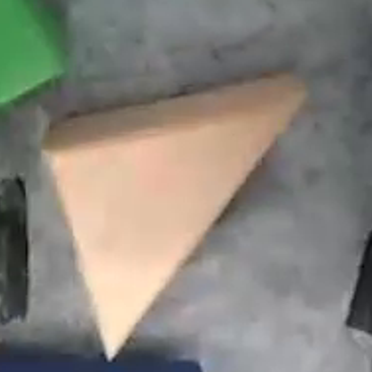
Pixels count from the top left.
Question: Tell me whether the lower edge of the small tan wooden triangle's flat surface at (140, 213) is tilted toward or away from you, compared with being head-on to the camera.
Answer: Away.

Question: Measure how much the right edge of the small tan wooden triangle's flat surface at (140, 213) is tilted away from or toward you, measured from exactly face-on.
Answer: Toward by 3 degrees.

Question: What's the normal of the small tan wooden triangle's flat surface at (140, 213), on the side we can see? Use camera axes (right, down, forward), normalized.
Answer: x=0.00, y=0.54, z=-0.84

